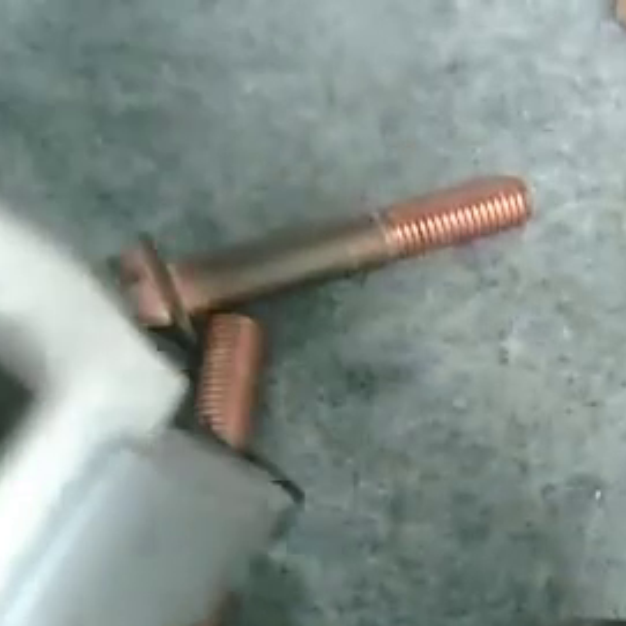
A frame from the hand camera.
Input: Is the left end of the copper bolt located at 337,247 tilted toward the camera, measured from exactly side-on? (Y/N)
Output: Y
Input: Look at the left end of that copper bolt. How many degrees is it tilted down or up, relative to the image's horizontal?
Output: down by 16 degrees
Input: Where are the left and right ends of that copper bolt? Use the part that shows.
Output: 130,305 and 528,194
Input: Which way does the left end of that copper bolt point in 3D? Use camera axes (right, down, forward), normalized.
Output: x=-0.93, y=0.32, z=-0.17
